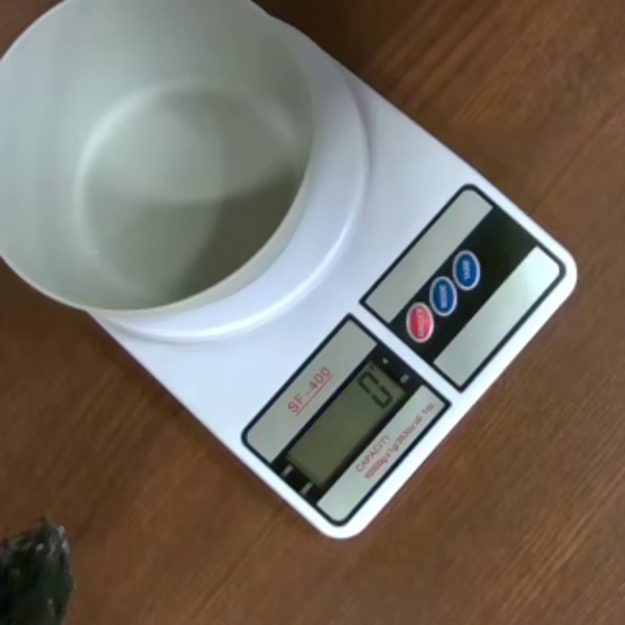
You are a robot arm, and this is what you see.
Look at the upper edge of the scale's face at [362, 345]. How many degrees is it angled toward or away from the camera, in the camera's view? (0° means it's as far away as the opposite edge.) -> away by 4°
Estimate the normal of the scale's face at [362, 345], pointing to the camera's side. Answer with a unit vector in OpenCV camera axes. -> x=-0.10, y=-0.13, z=-0.99
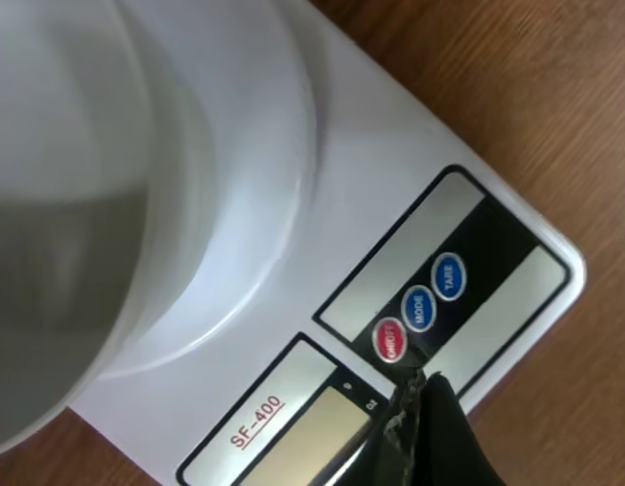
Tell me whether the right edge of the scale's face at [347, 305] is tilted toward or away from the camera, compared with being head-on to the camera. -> toward
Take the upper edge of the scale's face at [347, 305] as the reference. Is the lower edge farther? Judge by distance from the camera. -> yes
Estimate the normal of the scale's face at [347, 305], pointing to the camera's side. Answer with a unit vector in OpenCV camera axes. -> x=-0.21, y=0.13, z=-0.97
